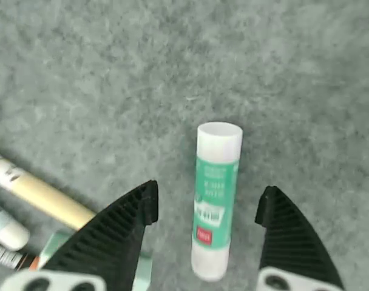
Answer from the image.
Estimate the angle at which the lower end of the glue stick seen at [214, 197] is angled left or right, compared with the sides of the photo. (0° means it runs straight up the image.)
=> 5 degrees left.
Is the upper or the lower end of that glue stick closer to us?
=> Upper.
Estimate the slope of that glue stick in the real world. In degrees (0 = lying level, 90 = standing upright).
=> 1 degree.
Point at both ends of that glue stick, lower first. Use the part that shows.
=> [207, 281] and [220, 122]
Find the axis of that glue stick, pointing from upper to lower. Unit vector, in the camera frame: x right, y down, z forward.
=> x=-0.04, y=0.94, z=0.34
